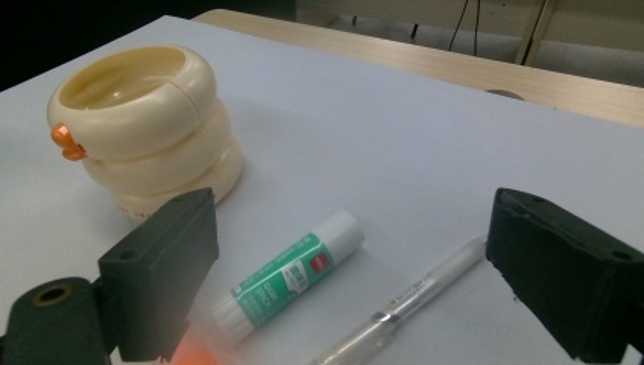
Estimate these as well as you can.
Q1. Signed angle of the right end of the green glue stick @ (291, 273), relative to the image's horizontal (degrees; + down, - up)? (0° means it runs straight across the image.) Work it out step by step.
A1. Ends: right (357, 220); left (217, 331)
Result: -38

